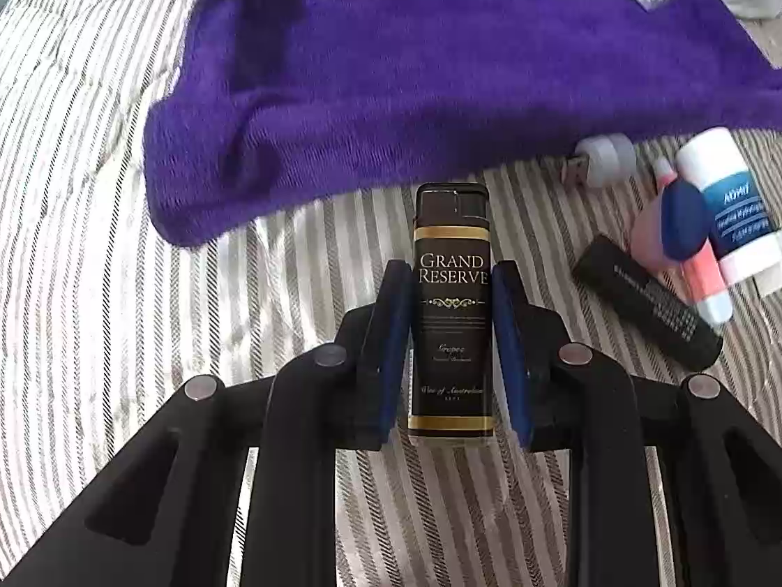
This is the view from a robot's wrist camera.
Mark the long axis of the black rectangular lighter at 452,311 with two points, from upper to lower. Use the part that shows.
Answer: 455,182 and 448,439
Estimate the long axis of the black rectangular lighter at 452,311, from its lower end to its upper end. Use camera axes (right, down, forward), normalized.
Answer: [0.07, -0.98, 0.17]
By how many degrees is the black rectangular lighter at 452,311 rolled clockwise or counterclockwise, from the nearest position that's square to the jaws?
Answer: Clockwise by 2°
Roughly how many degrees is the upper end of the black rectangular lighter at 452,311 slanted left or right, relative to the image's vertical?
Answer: Right by 1°
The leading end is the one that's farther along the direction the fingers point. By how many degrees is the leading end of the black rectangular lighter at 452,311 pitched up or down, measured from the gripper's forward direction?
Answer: Up by 47°
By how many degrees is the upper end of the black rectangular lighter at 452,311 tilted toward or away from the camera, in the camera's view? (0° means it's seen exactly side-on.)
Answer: Away by 8°
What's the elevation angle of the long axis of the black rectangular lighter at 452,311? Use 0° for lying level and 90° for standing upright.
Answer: 4°
